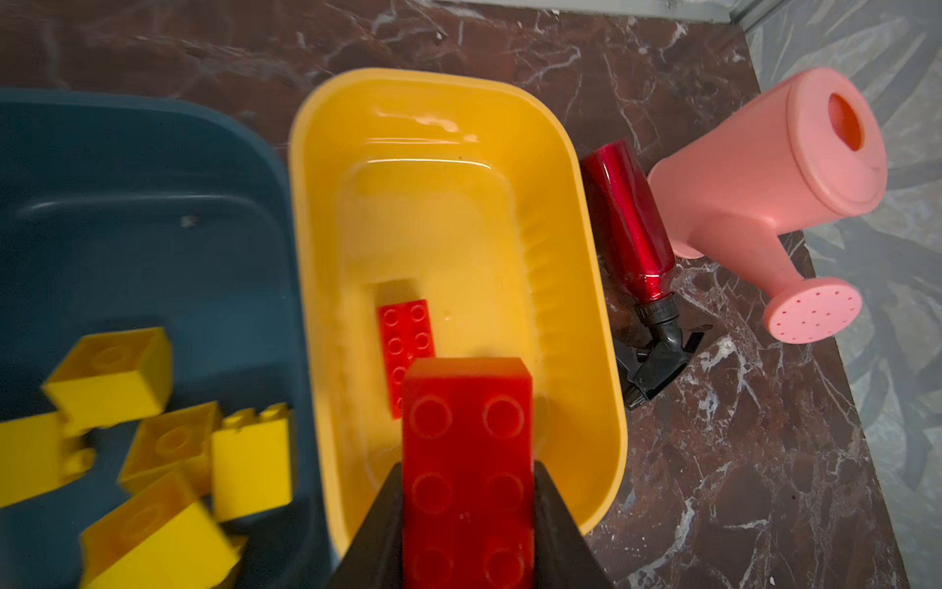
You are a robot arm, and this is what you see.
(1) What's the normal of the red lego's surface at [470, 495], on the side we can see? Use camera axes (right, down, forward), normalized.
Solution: x=0.04, y=-0.04, z=-1.00
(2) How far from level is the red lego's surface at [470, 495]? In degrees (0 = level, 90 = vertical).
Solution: 18 degrees.
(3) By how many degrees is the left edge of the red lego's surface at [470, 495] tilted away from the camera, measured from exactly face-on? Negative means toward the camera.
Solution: -3
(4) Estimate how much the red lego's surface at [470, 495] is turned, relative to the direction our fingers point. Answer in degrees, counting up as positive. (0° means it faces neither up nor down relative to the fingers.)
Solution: 29
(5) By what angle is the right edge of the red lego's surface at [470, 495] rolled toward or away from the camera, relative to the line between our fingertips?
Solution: Away by 2 degrees.
